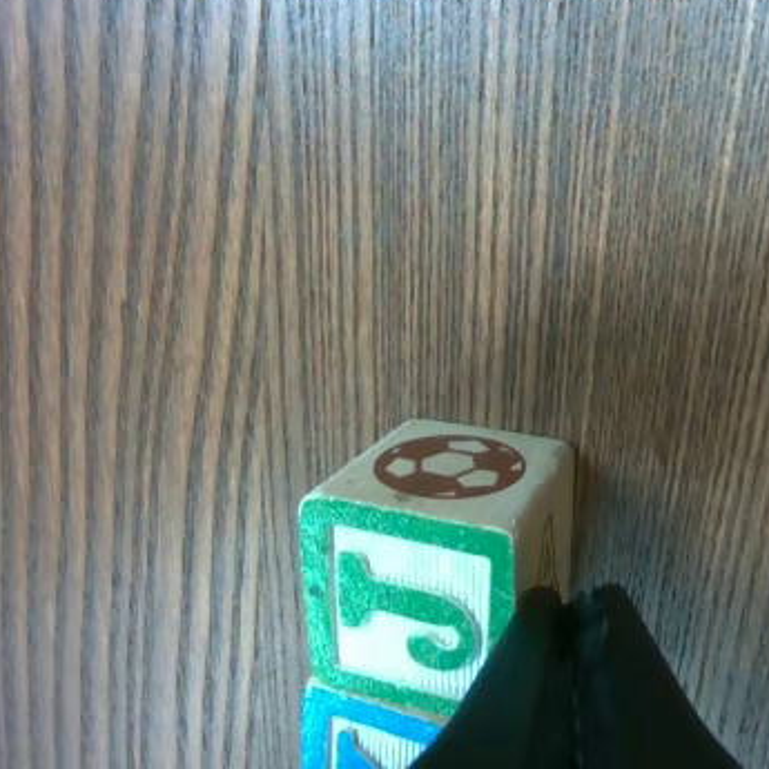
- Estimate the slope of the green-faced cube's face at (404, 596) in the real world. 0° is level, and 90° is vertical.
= 1°.
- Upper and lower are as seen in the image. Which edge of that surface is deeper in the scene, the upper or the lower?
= The lower edge.
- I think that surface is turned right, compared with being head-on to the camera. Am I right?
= No.
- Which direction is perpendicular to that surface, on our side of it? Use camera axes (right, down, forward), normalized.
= x=-0.46, y=0.26, z=-0.85
